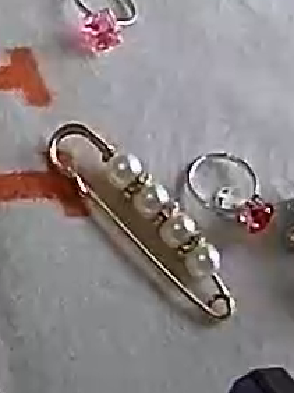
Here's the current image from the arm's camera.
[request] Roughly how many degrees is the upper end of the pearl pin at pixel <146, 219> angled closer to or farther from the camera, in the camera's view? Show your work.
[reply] Ends: upper <56, 128>; lower <233, 312>
Axis, lower to upper (right, down, forward): x=-0.70, y=-0.70, z=0.11
Result: Farther from the camera by 6°
